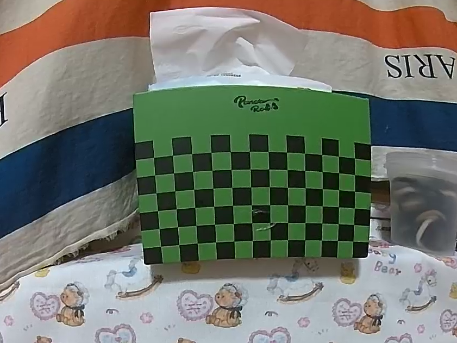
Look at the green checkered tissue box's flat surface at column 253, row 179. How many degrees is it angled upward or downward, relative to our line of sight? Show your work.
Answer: Normal (right, down, forward): [0.07, -0.06, -1.00]
Result: 2° upward
